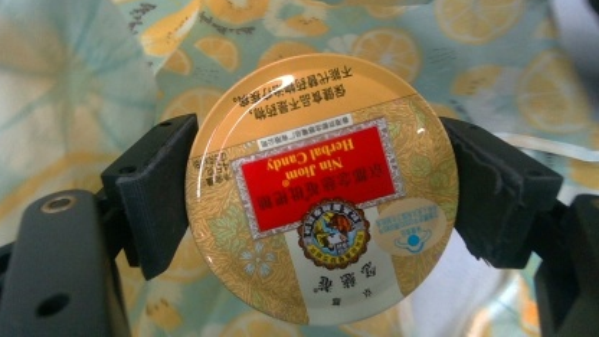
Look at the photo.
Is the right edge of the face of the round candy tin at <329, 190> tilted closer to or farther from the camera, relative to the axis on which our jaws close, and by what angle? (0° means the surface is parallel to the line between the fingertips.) 1° farther.
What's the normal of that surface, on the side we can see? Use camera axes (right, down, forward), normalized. (0.03, 0.04, -1.00)
